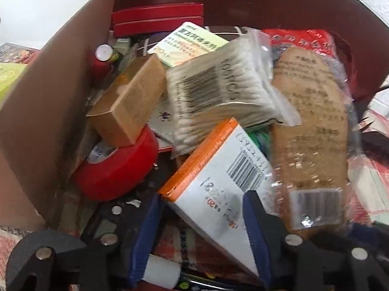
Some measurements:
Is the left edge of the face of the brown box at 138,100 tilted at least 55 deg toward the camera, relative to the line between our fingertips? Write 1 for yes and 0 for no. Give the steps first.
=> Normal (right, down, forward): (0.91, -0.12, -0.39)
Line between the fingertips: (1.00, 0.01, -0.03)
Result: 1
